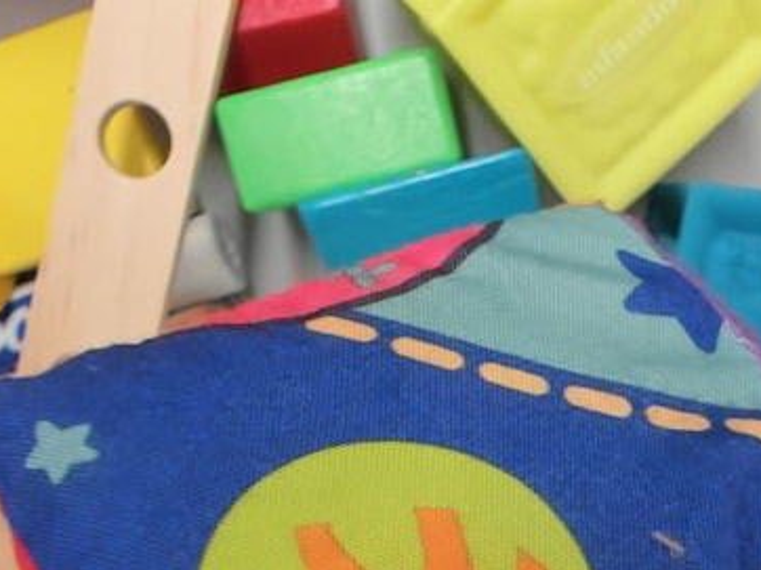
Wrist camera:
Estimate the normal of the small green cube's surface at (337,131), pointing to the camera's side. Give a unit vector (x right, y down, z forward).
x=-0.07, y=0.03, z=-1.00

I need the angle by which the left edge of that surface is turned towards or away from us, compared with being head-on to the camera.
6 degrees away

